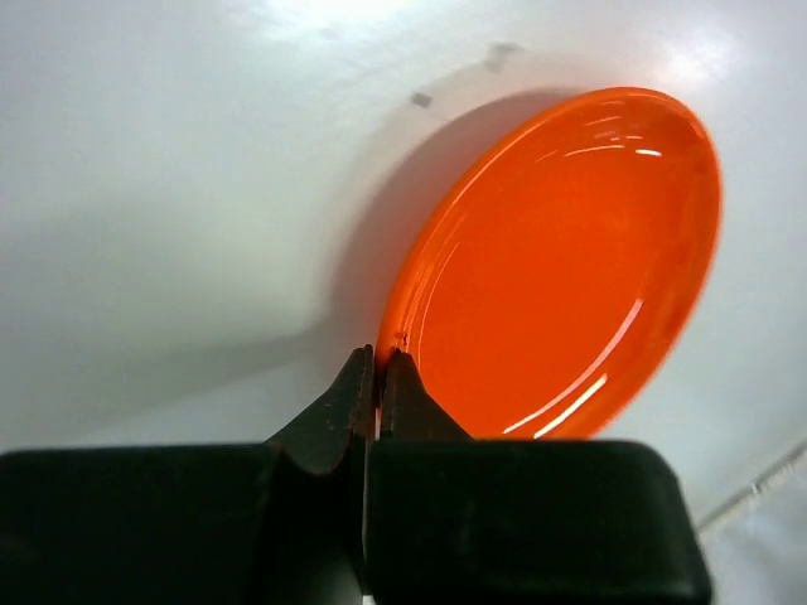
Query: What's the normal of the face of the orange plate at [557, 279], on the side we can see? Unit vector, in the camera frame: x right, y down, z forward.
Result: x=0.37, y=0.39, z=-0.84
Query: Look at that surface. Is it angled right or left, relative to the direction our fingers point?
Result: right
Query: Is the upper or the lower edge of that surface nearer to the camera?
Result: upper
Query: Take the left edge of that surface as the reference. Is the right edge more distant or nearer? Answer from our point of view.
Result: more distant
